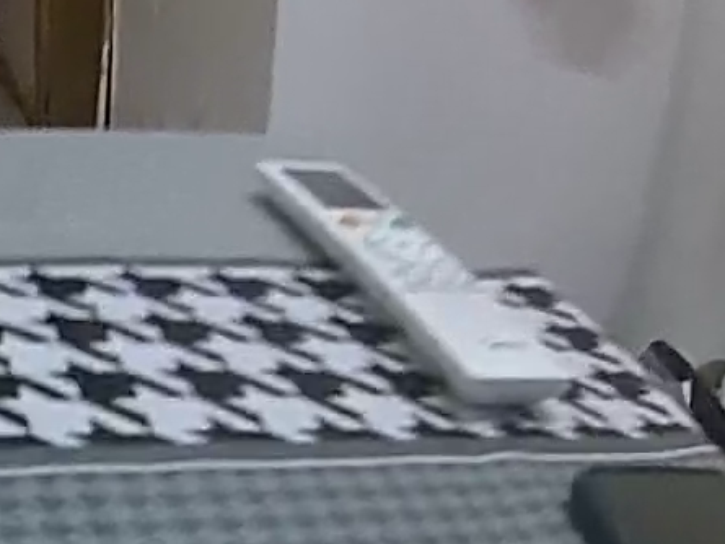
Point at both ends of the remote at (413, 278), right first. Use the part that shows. (547, 416) and (268, 152)
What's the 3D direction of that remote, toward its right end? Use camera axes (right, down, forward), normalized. (0.48, 0.44, -0.76)
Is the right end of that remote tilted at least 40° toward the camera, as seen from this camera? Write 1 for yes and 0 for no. 1
